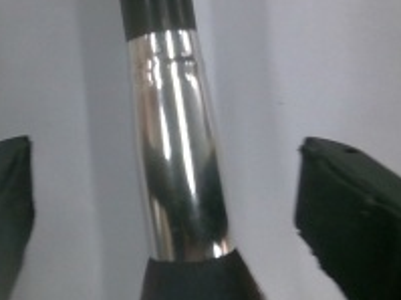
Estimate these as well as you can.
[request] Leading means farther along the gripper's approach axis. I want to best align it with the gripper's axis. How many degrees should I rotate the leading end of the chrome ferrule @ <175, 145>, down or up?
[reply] turn it down by 68 degrees
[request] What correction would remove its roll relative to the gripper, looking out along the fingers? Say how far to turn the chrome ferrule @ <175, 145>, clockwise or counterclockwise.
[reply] turn it clockwise by 9 degrees
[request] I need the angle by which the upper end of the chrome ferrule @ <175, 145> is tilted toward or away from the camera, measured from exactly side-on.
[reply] away by 2 degrees
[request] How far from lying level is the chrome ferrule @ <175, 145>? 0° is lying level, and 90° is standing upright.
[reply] 4 degrees
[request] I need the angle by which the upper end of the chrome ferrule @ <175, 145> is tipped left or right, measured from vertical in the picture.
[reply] left by 9 degrees
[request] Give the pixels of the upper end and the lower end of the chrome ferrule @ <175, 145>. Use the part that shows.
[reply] <158, 32> and <193, 261>
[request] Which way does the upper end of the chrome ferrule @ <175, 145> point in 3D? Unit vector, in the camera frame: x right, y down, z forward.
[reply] (-0.15, -0.99, 0.01)
